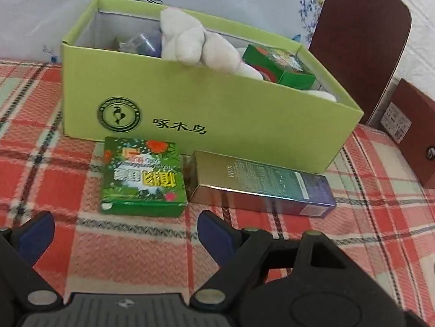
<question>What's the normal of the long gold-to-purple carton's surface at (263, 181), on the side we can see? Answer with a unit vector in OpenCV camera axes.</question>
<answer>[0.37, -0.66, -0.66]</answer>
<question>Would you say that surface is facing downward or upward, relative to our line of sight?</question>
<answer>Up</answer>
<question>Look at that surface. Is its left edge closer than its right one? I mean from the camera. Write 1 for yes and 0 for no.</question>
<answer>1</answer>
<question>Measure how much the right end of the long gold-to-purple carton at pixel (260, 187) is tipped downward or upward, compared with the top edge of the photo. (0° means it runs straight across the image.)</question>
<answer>9° down</answer>
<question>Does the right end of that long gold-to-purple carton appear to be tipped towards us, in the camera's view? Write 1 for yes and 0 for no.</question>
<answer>0</answer>
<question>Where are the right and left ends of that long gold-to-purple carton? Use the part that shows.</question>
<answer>(336, 199) and (183, 174)</answer>
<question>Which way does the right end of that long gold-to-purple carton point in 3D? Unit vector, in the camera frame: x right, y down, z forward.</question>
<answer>[0.92, 0.17, 0.34]</answer>
